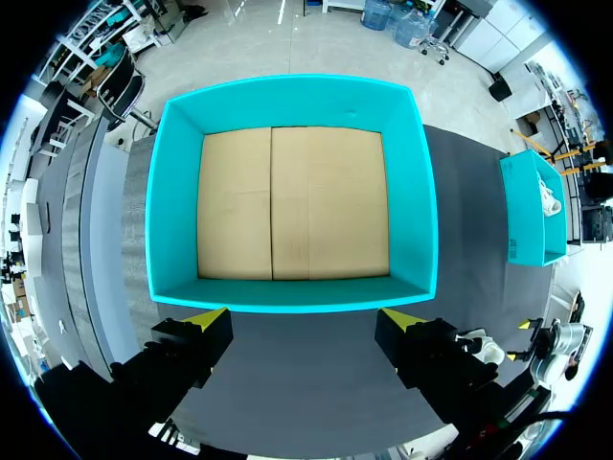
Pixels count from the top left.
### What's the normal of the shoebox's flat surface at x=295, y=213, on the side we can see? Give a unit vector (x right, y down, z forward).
x=0.03, y=-0.03, z=-1.00

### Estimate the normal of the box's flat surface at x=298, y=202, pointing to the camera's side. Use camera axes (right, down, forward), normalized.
x=0.03, y=-0.03, z=-1.00

